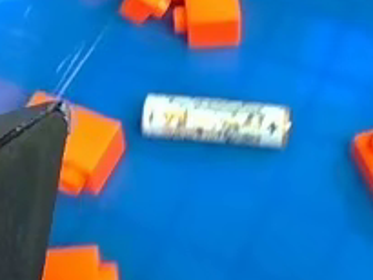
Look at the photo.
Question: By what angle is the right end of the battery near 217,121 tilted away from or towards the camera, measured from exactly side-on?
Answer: 5° towards

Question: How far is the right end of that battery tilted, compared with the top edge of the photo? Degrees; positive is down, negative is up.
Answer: 5

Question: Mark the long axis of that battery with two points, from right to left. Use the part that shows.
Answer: 290,127 and 143,115

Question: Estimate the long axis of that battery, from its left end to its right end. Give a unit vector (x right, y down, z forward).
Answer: (0.99, 0.09, -0.13)

